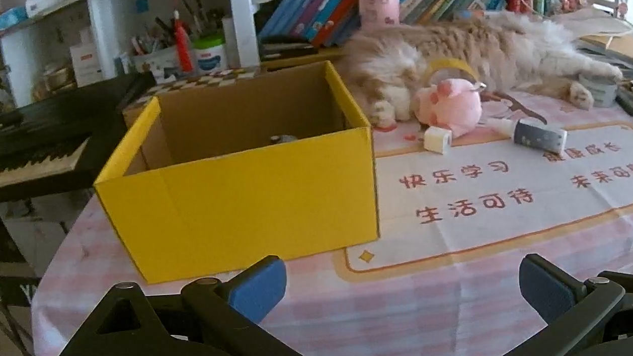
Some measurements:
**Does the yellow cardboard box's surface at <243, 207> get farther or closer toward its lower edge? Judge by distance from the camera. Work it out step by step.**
Normal (right, down, forward): [0.14, 0.53, -0.84]
Result: farther

